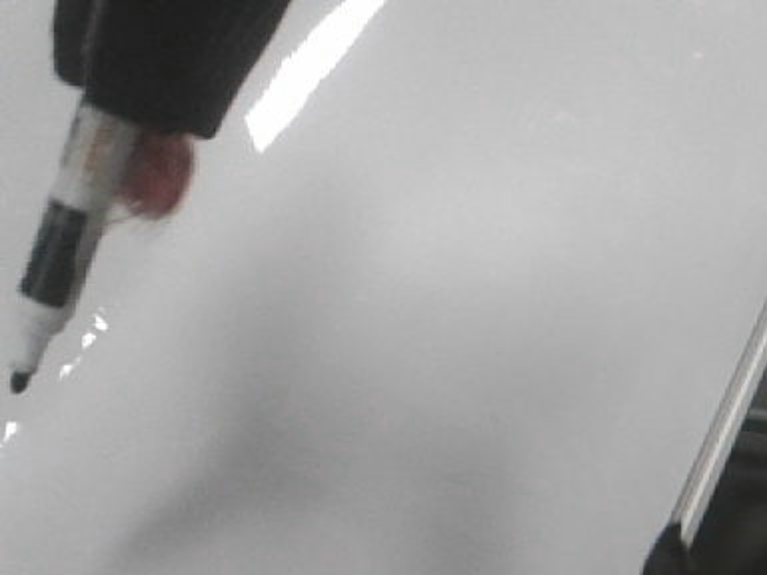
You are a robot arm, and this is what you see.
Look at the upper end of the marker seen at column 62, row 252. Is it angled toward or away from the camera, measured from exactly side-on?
Toward the camera.

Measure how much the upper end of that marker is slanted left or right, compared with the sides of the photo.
Right by 18 degrees.

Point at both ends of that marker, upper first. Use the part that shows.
column 109, row 111 and column 16, row 392

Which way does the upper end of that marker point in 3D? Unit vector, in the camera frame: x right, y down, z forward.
(0.40, -0.85, -0.35)

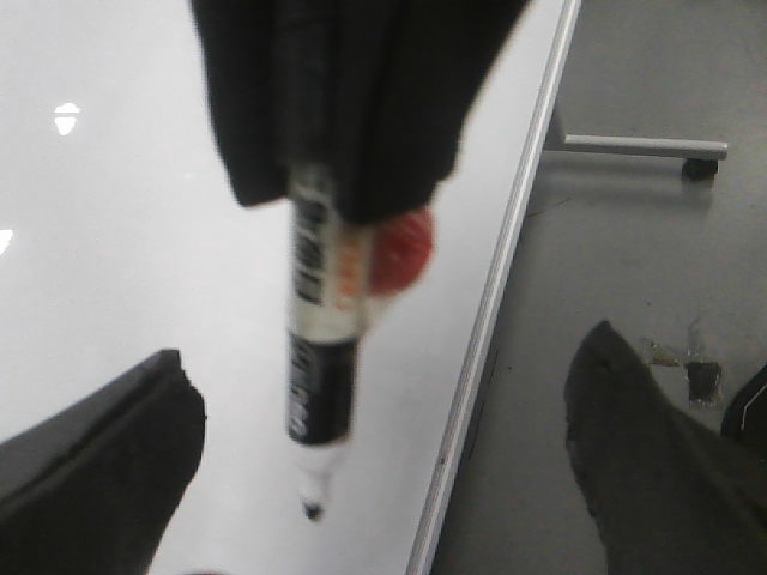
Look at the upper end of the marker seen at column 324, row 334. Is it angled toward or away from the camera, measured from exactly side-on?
Toward the camera.

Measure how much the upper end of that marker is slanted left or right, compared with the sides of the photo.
Right by 2 degrees.

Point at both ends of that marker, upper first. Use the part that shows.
column 331, row 165 and column 316, row 519

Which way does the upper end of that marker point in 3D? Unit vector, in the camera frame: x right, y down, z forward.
(0.09, -0.81, -0.58)

